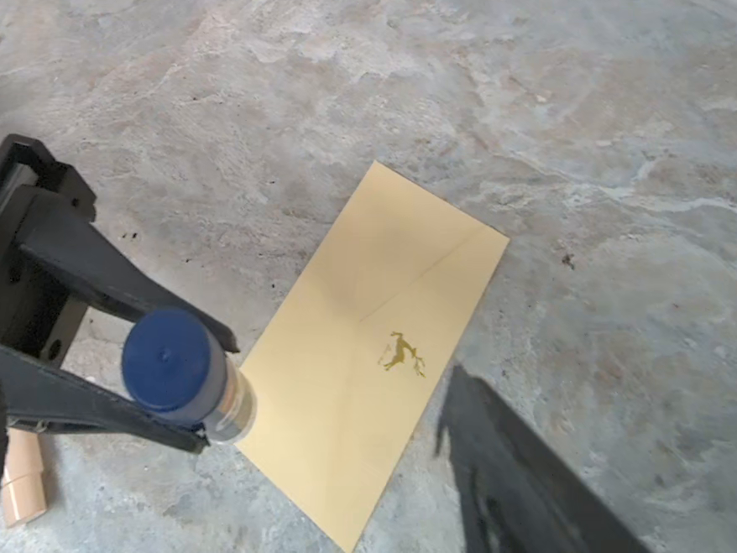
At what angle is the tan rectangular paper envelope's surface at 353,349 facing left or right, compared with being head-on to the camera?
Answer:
Right by 2 degrees.
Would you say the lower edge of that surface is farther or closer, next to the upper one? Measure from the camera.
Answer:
Closer.
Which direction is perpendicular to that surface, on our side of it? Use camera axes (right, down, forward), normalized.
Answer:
x=0.05, y=-0.31, z=-0.95
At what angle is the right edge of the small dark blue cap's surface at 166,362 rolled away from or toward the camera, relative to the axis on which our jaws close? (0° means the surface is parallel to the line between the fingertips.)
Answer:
Toward the camera by 9 degrees.
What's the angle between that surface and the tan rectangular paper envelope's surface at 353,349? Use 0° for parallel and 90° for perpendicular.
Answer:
12 degrees.
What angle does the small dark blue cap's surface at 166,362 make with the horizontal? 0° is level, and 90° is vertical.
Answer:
12 degrees.
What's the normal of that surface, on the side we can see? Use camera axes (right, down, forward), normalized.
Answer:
x=0.09, y=-0.12, z=-0.99
